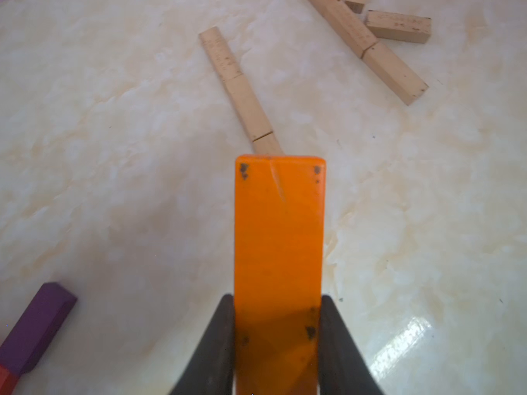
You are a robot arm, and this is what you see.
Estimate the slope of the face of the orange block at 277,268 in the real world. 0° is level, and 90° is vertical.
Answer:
22 degrees
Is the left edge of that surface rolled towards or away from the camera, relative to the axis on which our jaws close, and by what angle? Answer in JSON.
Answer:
{"direction": "away", "degrees": 2}
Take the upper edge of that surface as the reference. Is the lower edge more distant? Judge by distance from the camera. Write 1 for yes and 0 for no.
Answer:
1
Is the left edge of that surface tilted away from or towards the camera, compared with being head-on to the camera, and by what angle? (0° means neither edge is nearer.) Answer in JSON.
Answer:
{"direction": "away", "degrees": 2}
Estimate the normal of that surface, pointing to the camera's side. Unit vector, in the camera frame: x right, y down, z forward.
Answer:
[-0.08, 0.17, -0.98]
